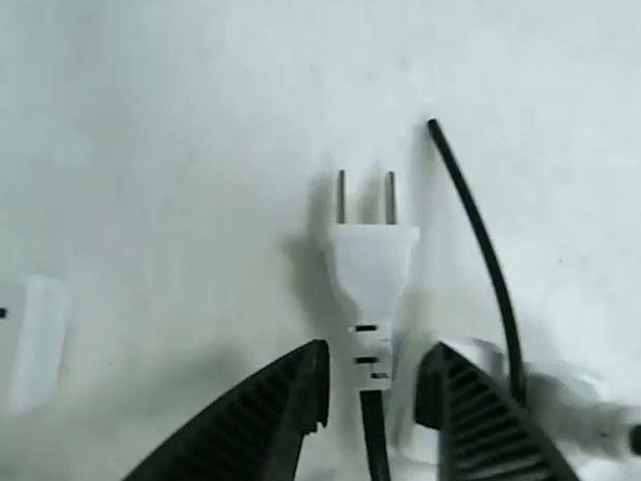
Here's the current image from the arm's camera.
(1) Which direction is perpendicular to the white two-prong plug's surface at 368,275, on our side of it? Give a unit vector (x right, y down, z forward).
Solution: (0.03, -0.16, -0.99)
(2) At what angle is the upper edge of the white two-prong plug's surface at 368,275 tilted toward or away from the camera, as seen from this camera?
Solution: Away from the camera by 6 deg.
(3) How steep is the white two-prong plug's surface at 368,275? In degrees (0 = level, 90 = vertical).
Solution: 6 deg.
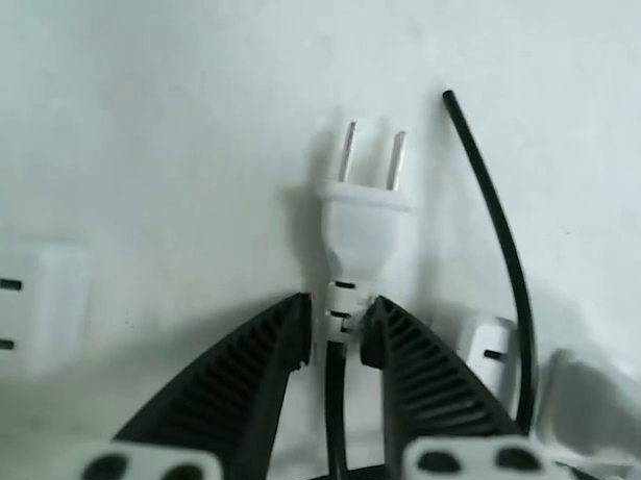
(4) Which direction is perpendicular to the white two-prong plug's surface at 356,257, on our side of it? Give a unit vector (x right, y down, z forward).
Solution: (0.11, 0.07, -0.99)
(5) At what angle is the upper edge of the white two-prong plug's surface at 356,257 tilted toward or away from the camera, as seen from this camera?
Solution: Toward the camera by 6 deg.
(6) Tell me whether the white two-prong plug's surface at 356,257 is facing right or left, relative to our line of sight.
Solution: Right.
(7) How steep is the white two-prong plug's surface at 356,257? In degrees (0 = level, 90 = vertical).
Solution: 2 deg.
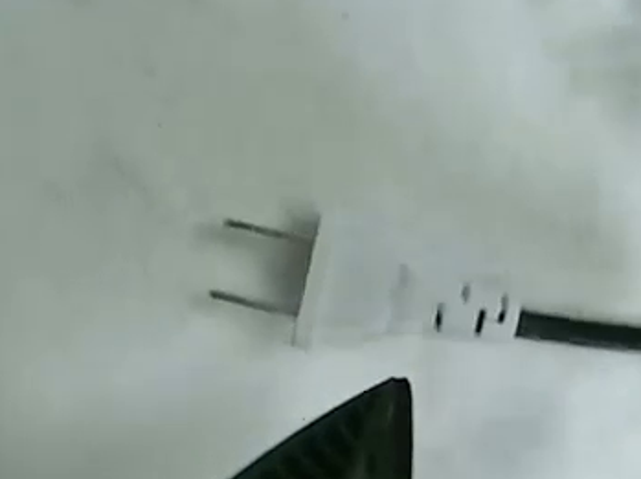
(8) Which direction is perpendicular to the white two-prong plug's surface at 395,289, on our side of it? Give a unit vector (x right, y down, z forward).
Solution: (-0.16, 0.10, -0.98)
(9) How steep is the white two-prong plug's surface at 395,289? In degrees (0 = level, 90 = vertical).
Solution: 0 deg.
